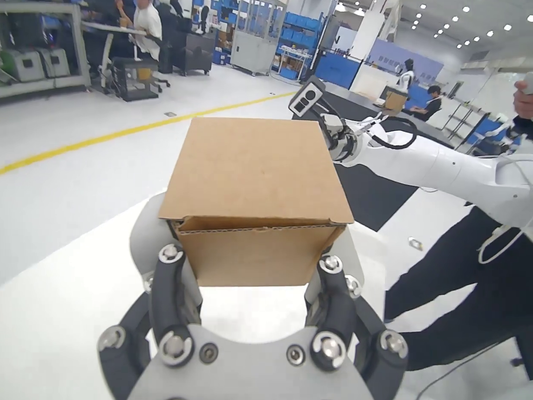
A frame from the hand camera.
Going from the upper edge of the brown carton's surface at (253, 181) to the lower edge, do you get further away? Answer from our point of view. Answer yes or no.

no

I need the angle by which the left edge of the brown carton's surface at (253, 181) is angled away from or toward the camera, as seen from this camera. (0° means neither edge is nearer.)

4 degrees toward

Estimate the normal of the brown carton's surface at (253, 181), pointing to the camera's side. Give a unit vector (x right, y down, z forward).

[0.10, -0.64, -0.77]

